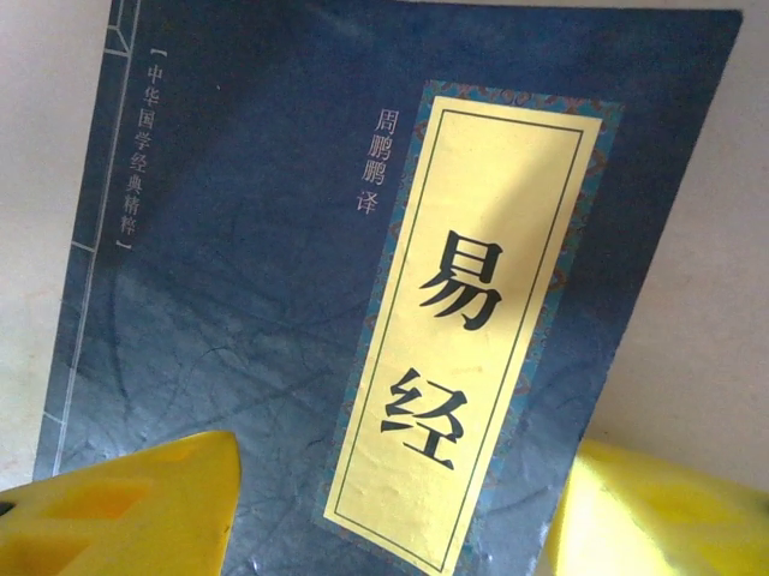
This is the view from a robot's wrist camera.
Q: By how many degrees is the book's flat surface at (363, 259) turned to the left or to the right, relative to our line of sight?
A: 23 degrees left.
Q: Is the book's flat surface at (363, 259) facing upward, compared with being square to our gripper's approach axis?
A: Yep.
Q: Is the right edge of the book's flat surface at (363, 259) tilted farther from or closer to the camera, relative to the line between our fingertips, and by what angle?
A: 20 degrees closer.
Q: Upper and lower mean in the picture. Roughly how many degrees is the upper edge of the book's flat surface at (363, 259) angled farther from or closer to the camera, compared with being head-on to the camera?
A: 0 degrees.
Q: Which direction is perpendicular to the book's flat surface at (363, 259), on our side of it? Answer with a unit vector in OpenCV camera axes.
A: x=-0.35, y=0.06, z=-0.94
